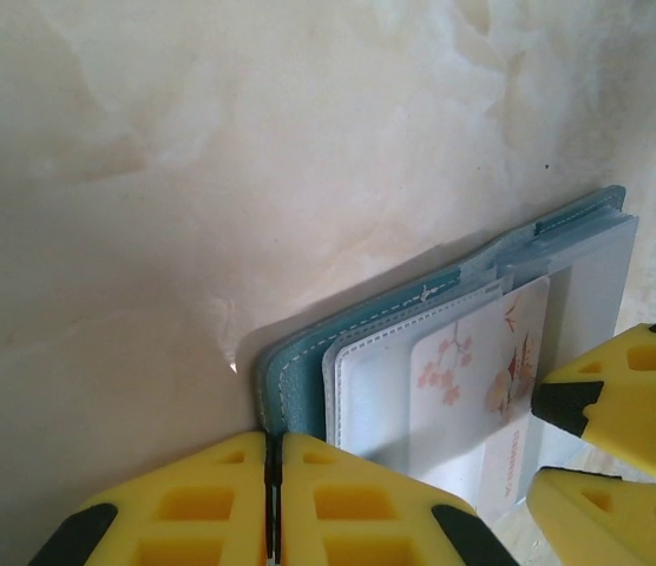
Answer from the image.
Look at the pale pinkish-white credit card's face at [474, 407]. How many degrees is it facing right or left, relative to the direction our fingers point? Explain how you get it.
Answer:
Normal (right, down, forward): x=0.64, y=0.26, z=-0.72
Fingers: x=-0.10, y=-0.43, z=0.90
Result: Right by 34°.
